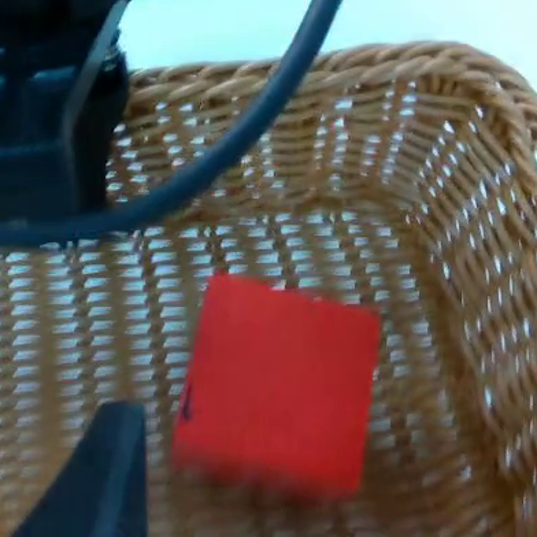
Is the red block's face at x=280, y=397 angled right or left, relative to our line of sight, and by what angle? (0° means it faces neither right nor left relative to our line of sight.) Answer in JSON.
{"direction": "right", "degrees": 12}

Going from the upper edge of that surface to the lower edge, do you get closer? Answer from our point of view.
Yes

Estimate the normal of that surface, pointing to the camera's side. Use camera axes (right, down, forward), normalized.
[0.18, -0.36, -0.91]

